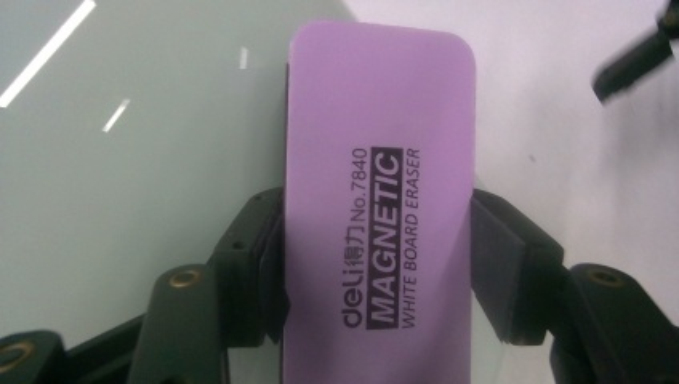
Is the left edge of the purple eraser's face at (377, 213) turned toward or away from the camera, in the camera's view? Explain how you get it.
Normal (right, down, forward): [0.13, -0.02, -0.99]
Result: Toward
